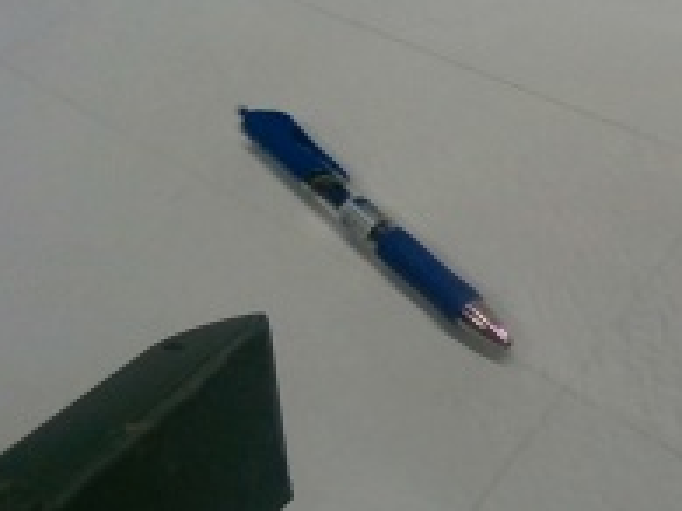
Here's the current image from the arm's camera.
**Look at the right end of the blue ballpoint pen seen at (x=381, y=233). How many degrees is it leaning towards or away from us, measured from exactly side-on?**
45 degrees towards.

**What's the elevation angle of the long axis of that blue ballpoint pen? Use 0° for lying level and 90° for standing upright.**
1 degree.

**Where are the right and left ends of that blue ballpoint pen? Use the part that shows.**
(x=505, y=348) and (x=244, y=105)

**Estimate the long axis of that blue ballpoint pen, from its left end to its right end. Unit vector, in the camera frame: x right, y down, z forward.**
(0.50, 0.53, -0.69)

